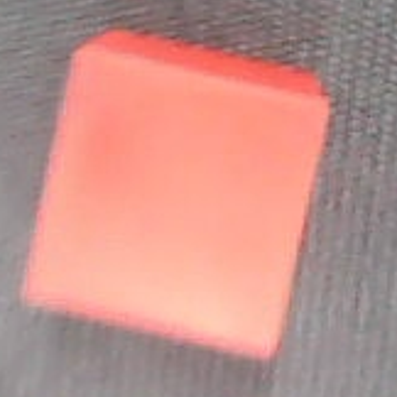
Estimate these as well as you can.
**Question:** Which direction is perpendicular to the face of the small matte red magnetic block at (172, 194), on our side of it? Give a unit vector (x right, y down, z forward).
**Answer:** [-0.08, 0.13, -0.99]

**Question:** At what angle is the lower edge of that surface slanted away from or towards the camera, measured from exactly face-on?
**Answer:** away by 7°

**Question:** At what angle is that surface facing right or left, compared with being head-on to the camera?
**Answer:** left by 6°

